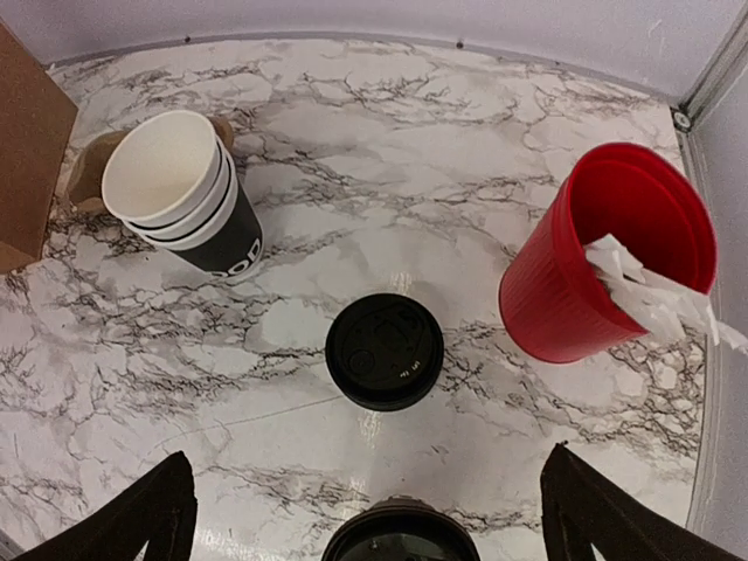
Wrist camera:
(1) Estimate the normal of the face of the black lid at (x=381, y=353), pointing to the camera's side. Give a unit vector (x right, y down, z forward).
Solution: [-0.11, -0.44, -0.89]
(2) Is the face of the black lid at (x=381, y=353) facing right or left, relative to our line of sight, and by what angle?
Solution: 6 degrees left.
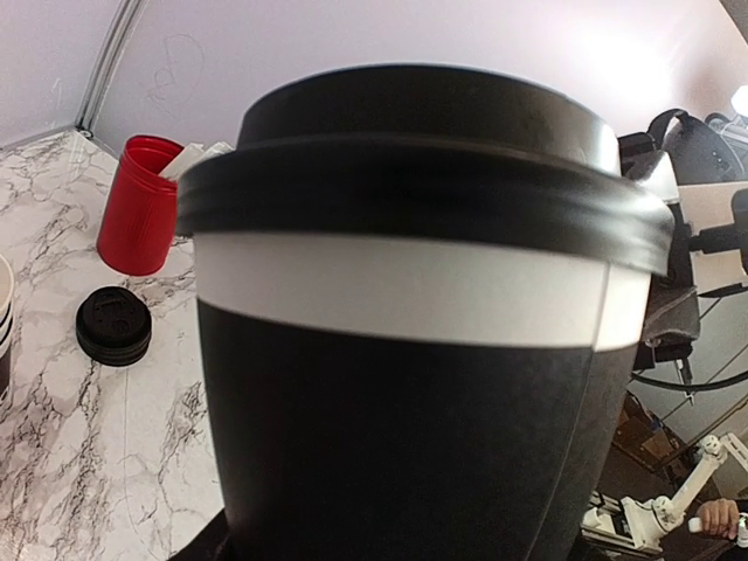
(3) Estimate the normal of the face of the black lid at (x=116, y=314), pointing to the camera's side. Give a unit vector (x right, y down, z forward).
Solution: [0.53, -0.63, -0.56]
